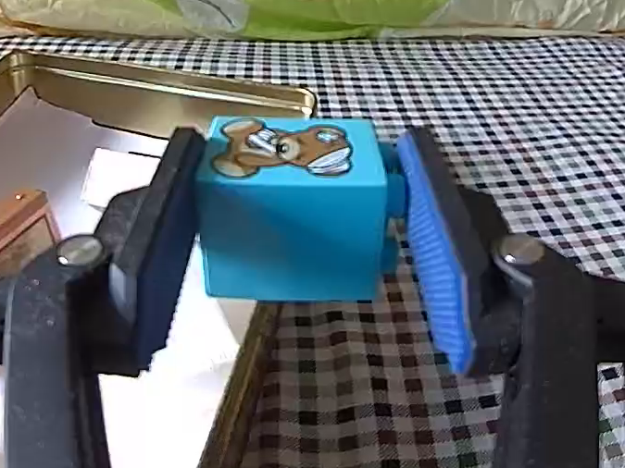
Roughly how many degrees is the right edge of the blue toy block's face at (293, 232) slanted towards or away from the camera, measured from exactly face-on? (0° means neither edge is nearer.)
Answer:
Towards by 4°
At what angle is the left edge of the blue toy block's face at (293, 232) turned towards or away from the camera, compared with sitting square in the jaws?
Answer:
Away by 3°
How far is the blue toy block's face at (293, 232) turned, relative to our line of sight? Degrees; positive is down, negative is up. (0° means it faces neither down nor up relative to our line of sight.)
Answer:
36
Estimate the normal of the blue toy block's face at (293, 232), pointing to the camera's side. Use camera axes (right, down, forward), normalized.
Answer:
(-0.02, 0.59, -0.81)
